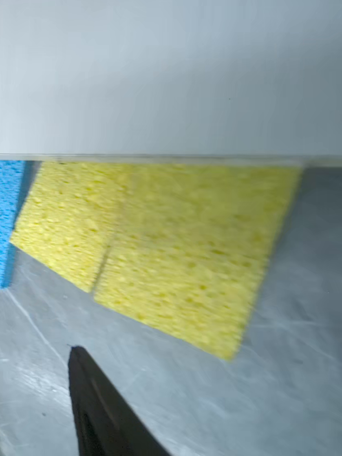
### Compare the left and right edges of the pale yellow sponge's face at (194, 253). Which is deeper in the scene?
right

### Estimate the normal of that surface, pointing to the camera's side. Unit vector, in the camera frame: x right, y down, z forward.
[0.13, 0.02, -0.99]

